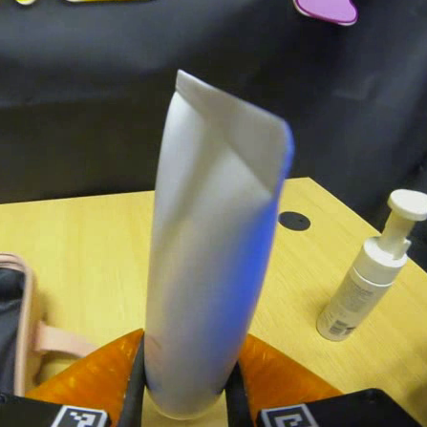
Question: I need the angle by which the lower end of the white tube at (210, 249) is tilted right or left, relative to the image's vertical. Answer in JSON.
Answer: {"direction": "left", "degrees": 12}

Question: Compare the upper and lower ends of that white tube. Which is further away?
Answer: lower

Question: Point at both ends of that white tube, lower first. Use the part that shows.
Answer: (171, 417) and (242, 78)

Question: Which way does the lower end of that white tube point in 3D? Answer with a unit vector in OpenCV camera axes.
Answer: (-0.16, 0.94, 0.31)

